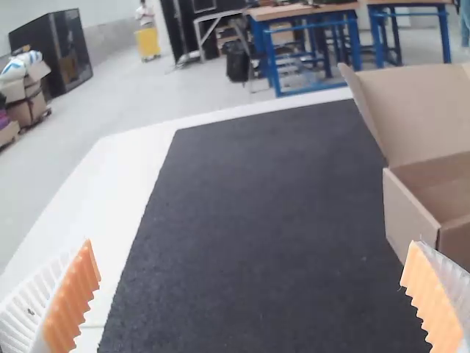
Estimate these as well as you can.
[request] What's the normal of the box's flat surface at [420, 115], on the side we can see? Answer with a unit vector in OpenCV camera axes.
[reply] [-0.10, -0.39, -0.92]
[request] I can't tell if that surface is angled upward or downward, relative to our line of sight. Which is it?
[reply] up
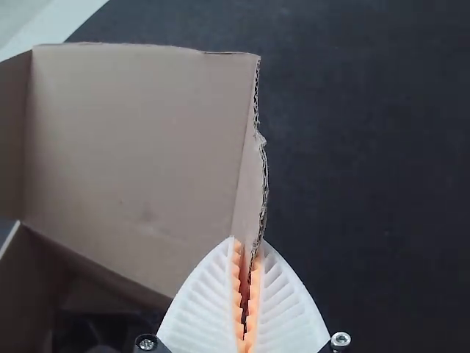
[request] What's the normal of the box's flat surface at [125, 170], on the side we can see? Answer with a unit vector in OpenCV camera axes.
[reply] [-0.37, 0.14, -0.92]
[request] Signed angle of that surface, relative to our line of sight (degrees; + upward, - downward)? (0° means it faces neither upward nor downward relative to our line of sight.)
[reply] -9
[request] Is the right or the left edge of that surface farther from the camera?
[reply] left
